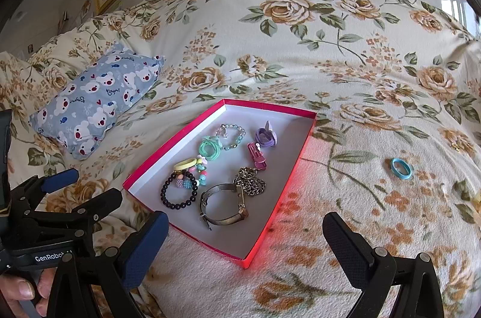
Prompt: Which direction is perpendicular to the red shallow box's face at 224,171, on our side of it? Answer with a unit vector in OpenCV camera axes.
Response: (-0.15, -0.75, -0.64)

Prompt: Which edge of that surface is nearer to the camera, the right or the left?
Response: The right edge.

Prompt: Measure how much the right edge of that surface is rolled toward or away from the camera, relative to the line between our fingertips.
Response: 8 degrees toward the camera.

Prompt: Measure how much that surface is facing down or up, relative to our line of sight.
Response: 46 degrees up.

